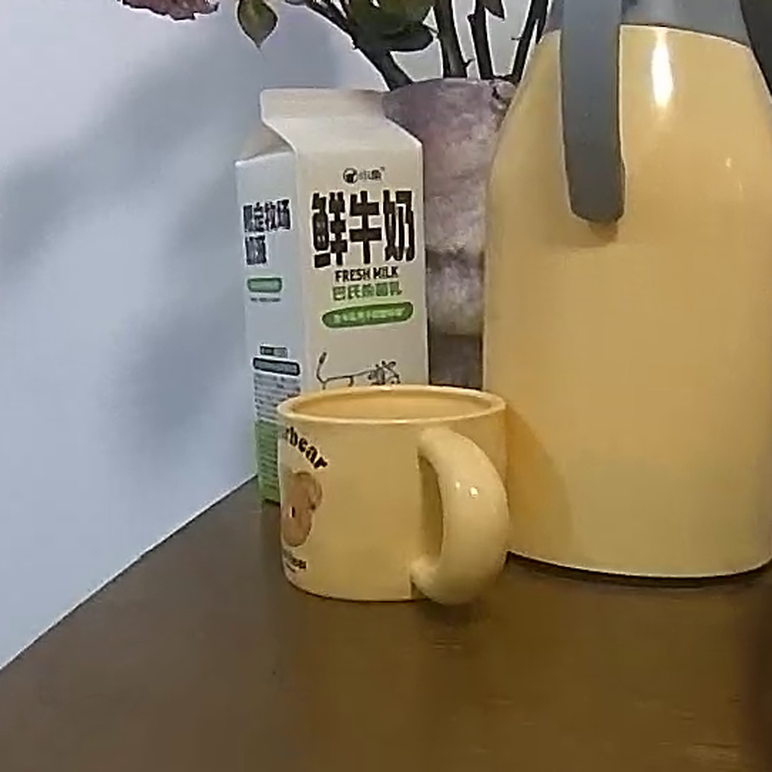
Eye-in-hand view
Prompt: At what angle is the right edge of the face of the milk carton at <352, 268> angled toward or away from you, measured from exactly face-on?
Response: Away by 28°

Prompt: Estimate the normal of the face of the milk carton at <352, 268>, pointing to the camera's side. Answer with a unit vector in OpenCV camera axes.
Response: x=0.50, y=0.08, z=-0.86

